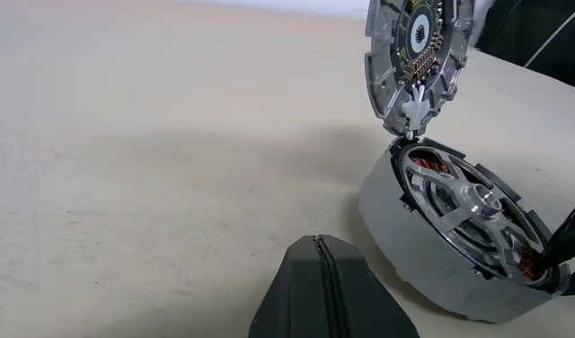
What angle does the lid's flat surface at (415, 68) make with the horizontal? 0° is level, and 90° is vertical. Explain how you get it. Normal (right, down, forward): x=0.25, y=0.33, z=-0.91
Up: x=0.14, y=-0.85, z=-0.52
Result: 77°
